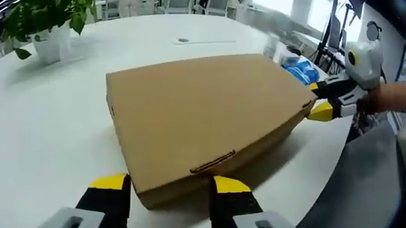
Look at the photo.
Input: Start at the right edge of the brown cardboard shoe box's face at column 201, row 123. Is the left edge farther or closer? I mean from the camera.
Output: Closer.
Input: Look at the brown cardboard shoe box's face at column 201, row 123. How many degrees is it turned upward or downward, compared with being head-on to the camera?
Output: 41° up.
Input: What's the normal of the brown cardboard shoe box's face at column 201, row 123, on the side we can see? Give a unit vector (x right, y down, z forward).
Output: [0.18, -0.69, -0.70]
